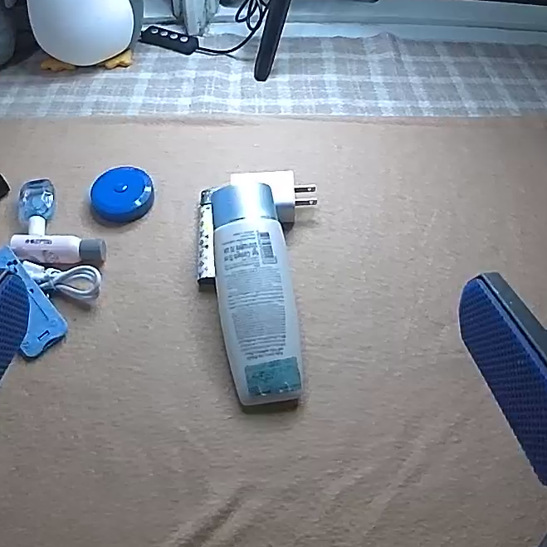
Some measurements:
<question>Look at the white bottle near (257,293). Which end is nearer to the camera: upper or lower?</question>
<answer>Lower.</answer>
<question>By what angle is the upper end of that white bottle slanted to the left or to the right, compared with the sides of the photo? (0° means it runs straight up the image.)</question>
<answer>Left by 7 degrees.</answer>
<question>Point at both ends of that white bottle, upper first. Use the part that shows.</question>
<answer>(244,182) and (270,403)</answer>
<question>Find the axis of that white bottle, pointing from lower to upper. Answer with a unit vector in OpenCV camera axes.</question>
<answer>(-0.13, -0.94, 0.32)</answer>
